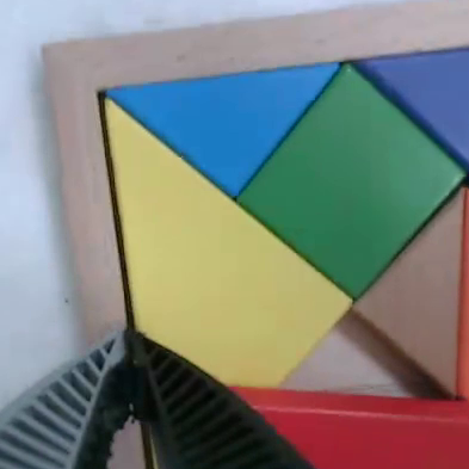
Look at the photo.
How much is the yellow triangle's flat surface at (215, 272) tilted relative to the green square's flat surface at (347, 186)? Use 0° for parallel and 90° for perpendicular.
1 degree

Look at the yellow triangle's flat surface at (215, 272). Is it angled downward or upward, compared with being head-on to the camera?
downward

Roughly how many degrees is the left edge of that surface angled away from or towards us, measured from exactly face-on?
towards us by 6 degrees

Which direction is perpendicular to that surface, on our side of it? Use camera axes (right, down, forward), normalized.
(0.13, 0.19, -0.97)

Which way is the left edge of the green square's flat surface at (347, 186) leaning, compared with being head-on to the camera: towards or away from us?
towards us

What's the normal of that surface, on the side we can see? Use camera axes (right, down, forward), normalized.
(0.13, 0.17, -0.98)

